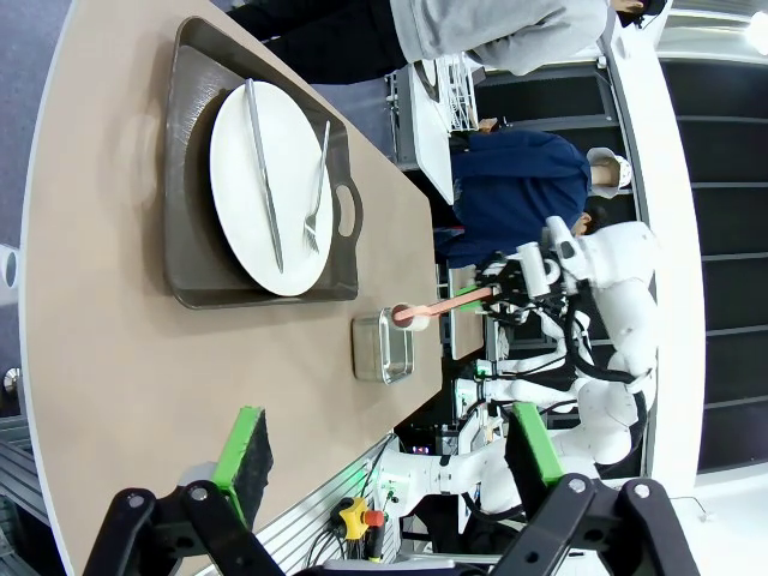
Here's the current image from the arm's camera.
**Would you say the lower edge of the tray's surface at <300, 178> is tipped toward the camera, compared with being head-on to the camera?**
yes

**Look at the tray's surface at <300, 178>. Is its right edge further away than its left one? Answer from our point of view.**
yes

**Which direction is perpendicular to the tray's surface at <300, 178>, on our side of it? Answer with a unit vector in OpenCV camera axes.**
[0.90, -0.07, -0.42]

